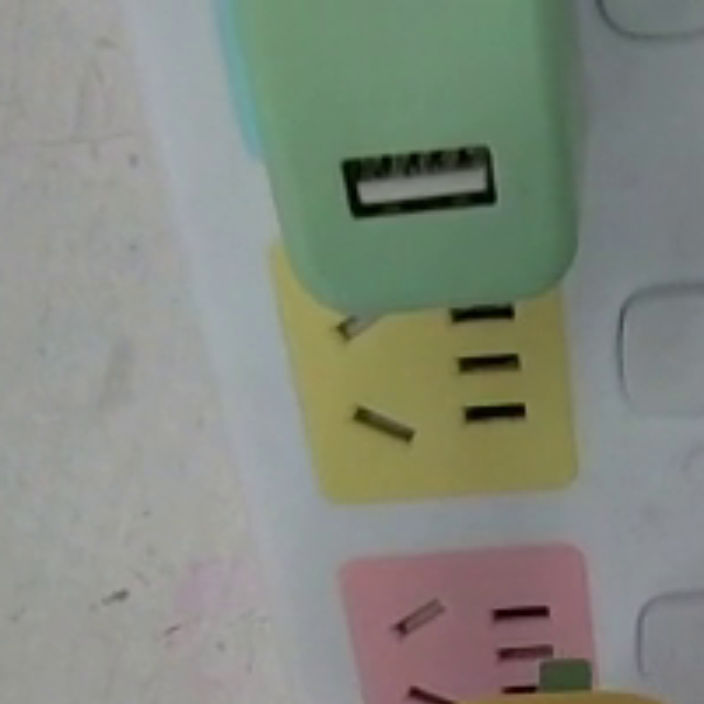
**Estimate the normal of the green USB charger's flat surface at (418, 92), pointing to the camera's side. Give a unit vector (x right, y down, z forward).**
[-0.11, 0.40, -0.91]

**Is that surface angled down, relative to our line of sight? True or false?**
true

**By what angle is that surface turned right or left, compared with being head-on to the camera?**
left by 5°

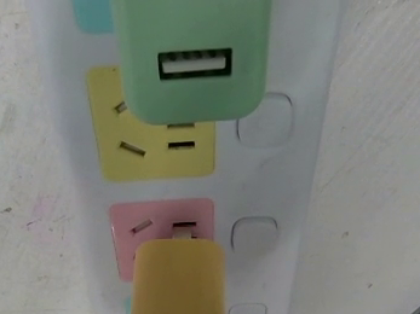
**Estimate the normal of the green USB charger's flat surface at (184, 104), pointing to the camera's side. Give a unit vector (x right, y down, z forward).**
[0.12, 0.53, -0.84]

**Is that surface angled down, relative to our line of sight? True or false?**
true

